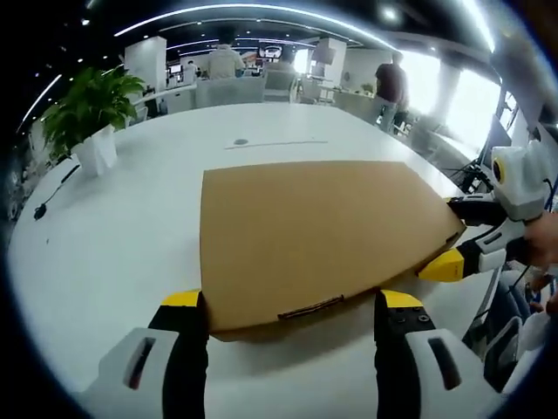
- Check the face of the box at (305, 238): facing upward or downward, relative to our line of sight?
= up
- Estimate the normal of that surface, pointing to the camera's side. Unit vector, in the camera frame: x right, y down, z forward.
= [0.06, -0.71, -0.70]
